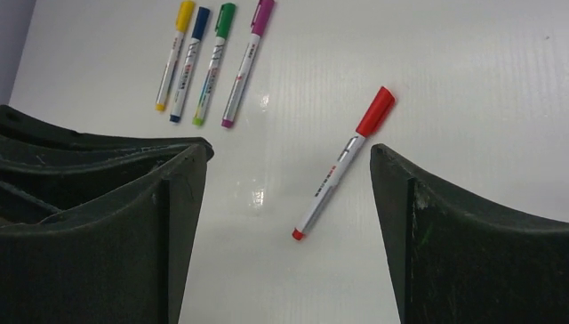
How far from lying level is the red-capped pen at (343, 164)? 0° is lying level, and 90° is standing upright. 2°
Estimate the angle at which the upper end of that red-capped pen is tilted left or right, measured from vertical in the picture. 33° right
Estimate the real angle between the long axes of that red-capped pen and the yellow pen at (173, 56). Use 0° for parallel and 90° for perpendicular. 24°
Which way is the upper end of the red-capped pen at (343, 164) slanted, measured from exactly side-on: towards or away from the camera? towards
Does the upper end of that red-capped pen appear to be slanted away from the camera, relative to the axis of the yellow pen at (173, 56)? no
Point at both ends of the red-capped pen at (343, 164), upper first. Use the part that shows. (390, 90) and (295, 238)
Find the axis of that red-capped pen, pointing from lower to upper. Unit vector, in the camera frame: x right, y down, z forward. (0.52, -0.83, -0.23)
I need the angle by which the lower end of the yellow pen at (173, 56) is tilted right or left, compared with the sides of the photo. 15° left
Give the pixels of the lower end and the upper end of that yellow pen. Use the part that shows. (158, 110) and (189, 0)
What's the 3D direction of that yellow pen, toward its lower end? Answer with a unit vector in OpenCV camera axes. (-0.21, 0.98, 0.00)
